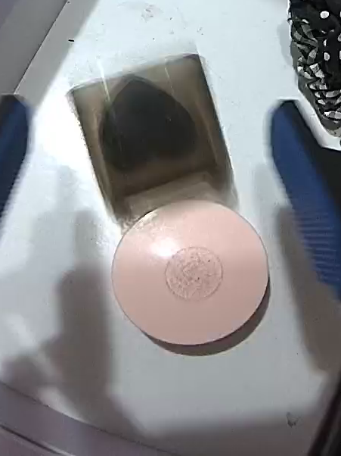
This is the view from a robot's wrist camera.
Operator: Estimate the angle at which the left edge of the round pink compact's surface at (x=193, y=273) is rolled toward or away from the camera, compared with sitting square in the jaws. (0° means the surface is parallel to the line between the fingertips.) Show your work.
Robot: Normal (right, down, forward): (0.04, -0.05, -1.00)
Line between the fingertips: (1.00, -0.02, 0.07)
Result: Away from the camera by 1°
